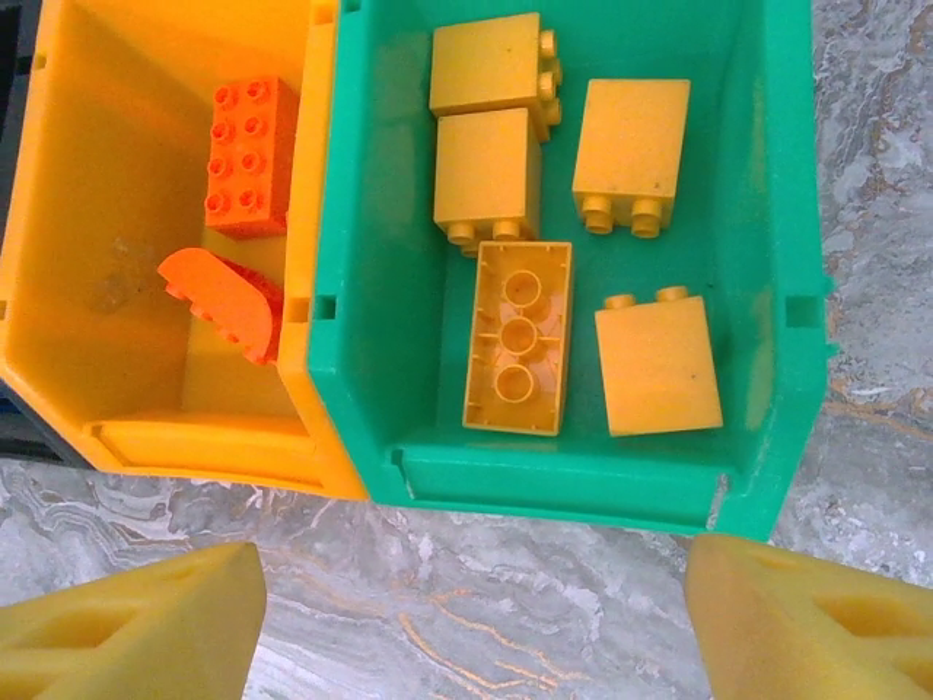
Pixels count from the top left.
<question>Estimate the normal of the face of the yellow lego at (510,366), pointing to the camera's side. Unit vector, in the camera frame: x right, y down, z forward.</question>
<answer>(-0.23, -0.14, -0.96)</answer>
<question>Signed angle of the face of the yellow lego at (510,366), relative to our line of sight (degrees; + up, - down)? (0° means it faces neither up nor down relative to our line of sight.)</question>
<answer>7</answer>
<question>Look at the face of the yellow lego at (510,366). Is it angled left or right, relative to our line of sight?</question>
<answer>Left.</answer>
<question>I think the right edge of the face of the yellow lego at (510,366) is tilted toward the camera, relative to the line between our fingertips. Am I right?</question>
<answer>Yep.</answer>
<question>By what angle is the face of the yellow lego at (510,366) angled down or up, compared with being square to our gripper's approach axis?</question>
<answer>34° up.</answer>
